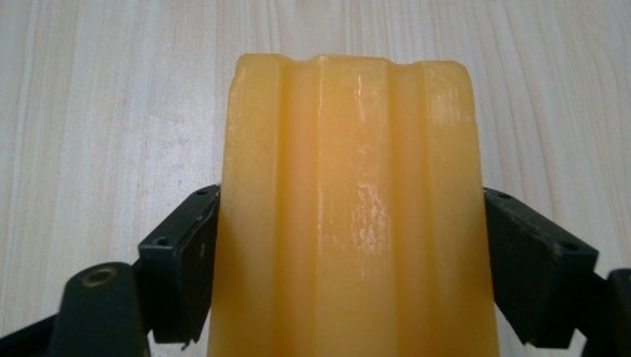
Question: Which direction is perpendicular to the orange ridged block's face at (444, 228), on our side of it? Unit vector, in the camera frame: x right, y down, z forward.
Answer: (0.02, -0.20, -0.98)

